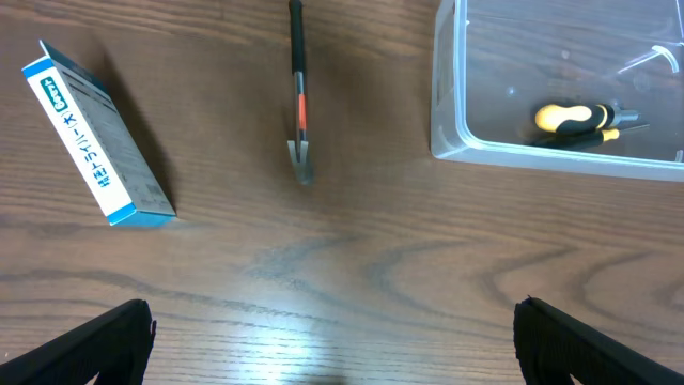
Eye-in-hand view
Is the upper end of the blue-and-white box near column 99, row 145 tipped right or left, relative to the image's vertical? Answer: Left.
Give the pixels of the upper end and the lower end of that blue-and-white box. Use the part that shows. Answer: column 36, row 42 and column 150, row 230
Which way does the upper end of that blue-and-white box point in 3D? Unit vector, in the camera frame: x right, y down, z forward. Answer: [-0.52, -0.85, 0.01]
